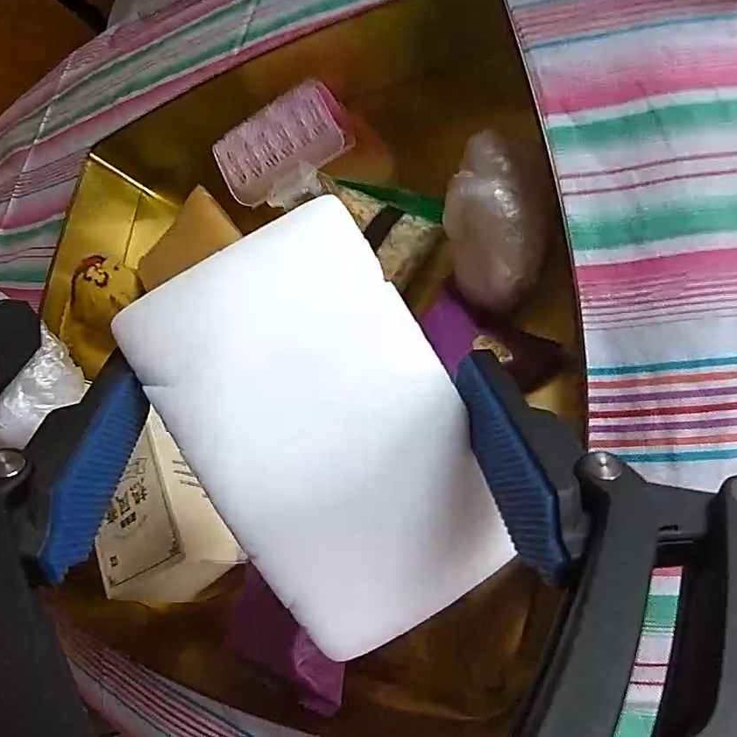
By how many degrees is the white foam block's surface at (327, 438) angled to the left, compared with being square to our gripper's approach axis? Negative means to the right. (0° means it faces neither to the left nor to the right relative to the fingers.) -3
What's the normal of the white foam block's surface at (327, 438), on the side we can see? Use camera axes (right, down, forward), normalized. x=0.18, y=0.02, z=-0.98
